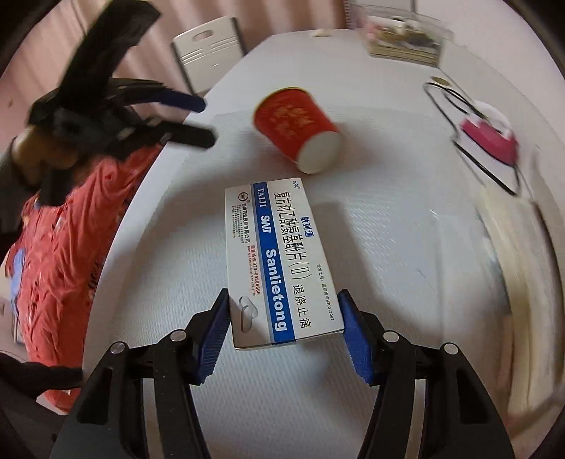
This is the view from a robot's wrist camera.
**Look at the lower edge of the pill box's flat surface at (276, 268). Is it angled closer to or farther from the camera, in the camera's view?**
closer

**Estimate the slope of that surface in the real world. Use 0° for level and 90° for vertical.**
9 degrees

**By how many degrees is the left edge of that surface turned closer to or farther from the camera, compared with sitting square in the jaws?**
5 degrees farther

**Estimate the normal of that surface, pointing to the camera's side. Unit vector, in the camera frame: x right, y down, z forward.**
(-0.08, -0.57, -0.82)

